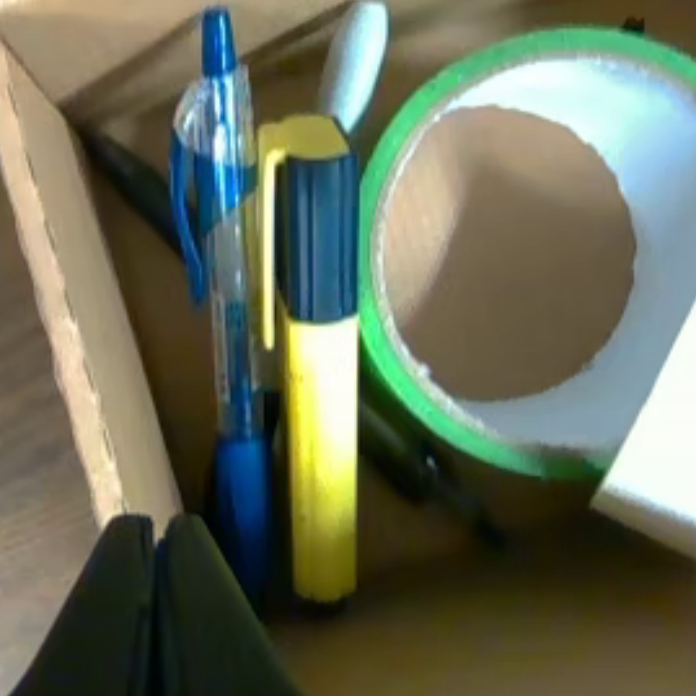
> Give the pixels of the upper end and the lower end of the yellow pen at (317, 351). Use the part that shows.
(306, 114) and (327, 601)
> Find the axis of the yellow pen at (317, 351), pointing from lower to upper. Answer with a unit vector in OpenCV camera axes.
(-0.01, -0.84, -0.54)
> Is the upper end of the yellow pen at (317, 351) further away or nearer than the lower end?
nearer
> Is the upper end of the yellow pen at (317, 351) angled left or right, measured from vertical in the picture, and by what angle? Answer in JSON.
{"direction": "left", "degrees": 2}
